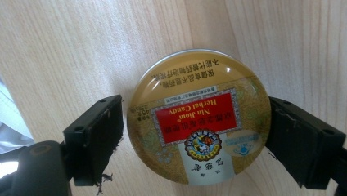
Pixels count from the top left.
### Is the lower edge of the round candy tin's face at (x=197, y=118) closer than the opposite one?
No

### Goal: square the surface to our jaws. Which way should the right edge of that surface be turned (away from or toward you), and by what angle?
Turn it away from me by 2 deg

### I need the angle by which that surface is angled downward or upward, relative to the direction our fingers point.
Up by 3 deg

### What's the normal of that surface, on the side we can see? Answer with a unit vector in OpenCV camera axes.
[-0.03, 0.26, -0.97]

